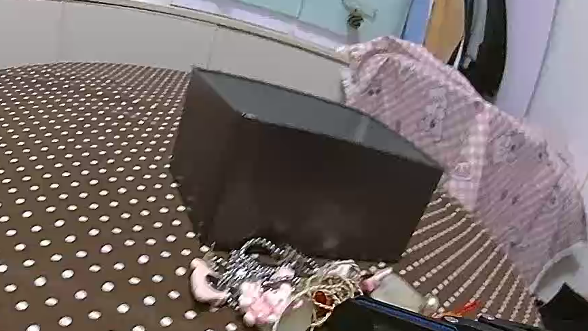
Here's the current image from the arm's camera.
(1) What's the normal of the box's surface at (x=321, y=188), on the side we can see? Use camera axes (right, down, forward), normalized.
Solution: x=0.43, y=0.44, z=-0.79
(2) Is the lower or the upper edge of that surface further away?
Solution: lower
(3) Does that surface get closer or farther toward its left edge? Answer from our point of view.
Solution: closer
